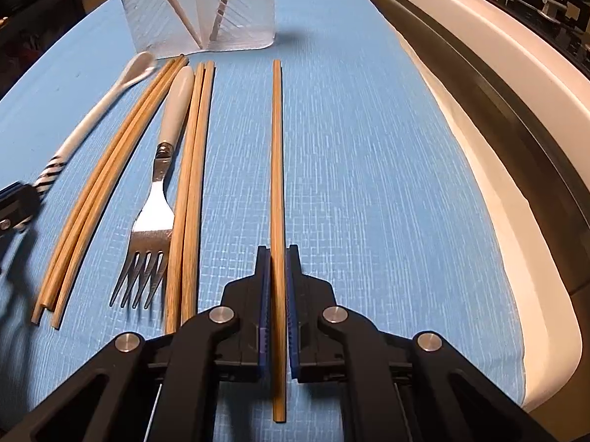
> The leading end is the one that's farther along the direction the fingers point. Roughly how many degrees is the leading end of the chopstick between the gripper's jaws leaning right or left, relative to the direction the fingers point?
0 degrees.
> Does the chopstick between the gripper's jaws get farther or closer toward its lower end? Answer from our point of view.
Closer.
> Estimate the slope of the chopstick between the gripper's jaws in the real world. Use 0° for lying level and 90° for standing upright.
0 degrees.
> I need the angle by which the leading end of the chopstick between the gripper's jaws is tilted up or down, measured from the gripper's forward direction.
Up by 35 degrees.
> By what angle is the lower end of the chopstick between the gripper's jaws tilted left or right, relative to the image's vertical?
0 degrees.
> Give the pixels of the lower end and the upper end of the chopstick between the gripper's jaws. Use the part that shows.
(279,422) and (276,59)
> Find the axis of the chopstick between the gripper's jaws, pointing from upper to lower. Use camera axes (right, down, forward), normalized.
(0.04, 0.84, -0.54)
